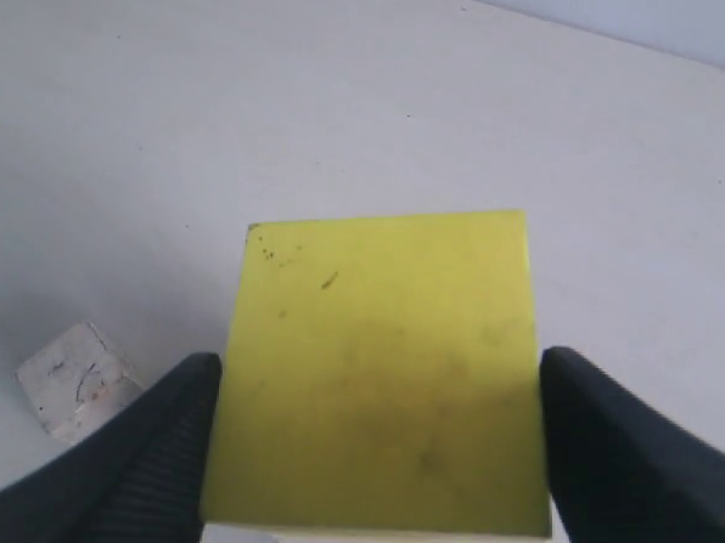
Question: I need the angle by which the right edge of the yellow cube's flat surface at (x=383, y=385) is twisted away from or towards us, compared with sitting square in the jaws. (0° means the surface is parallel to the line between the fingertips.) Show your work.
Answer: Normal (right, down, forward): (-0.22, -0.44, -0.87)
Line between the fingertips: (1.00, 0.02, 0.00)
Result: Towards us by 13°

